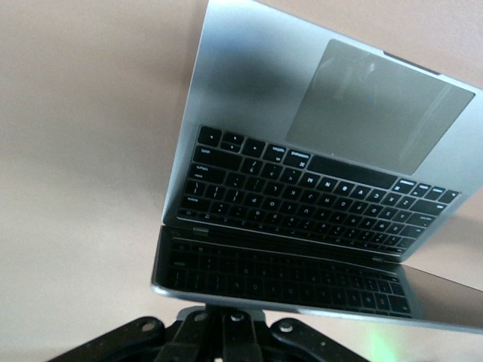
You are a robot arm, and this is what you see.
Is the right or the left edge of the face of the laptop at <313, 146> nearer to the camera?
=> left
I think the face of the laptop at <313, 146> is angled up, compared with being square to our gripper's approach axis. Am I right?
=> no
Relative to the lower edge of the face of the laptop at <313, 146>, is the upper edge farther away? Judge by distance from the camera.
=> no
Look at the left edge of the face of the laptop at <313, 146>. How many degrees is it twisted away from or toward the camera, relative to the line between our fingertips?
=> toward by 4 deg
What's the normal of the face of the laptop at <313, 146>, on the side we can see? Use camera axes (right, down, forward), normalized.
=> [0.07, 0.60, -0.80]
